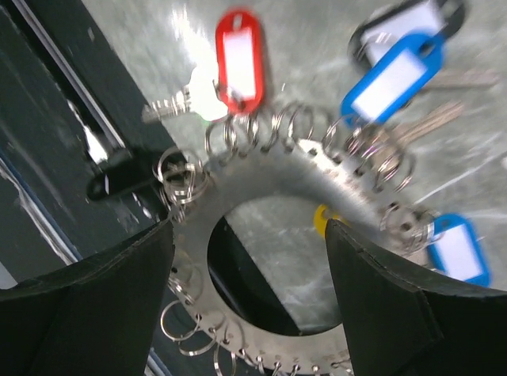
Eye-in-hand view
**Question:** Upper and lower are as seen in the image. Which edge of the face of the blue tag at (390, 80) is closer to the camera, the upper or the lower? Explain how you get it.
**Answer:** Normal (right, down, forward): x=-0.17, y=0.51, z=-0.84
Result: upper

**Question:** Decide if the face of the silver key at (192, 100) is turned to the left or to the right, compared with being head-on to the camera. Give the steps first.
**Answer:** Normal (right, down, forward): x=-0.22, y=0.25, z=-0.94
Result: left

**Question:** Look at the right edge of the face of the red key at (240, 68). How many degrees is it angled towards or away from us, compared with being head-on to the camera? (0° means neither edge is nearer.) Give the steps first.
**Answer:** Normal (right, down, forward): x=-0.25, y=0.11, z=-0.96
Result: towards by 18°

